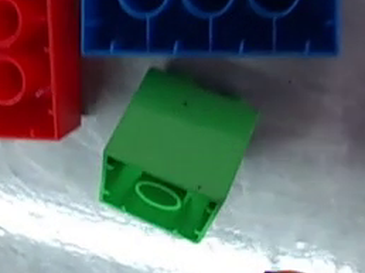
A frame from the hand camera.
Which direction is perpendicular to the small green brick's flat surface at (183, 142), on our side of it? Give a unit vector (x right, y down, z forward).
[0.17, -0.43, -0.88]
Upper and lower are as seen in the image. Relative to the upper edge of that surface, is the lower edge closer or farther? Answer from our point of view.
Closer
